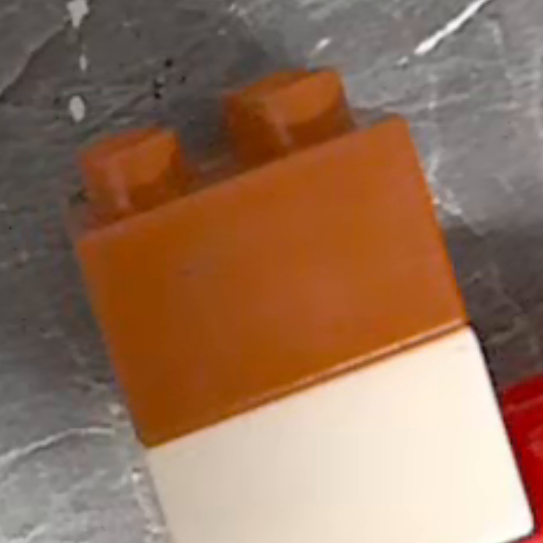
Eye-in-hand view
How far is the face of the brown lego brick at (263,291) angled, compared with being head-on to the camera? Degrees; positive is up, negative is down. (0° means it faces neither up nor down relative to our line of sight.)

-6

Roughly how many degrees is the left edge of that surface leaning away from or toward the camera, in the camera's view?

Toward the camera by 8 deg

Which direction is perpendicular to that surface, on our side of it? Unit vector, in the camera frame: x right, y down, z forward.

x=0.14, y=0.09, z=-0.99

